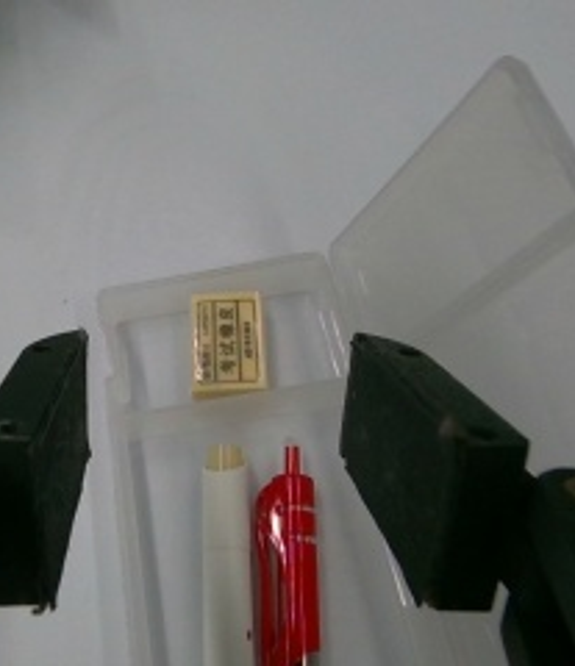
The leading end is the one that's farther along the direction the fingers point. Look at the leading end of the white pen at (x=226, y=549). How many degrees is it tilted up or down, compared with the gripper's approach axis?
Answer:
up by 51 deg
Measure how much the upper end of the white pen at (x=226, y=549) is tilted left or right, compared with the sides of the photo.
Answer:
left by 1 deg
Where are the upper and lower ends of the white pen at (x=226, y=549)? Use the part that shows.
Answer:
(x=225, y=445) and (x=228, y=665)
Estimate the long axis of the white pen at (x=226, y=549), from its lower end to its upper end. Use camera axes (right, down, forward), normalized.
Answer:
x=-0.05, y=-0.93, z=0.36
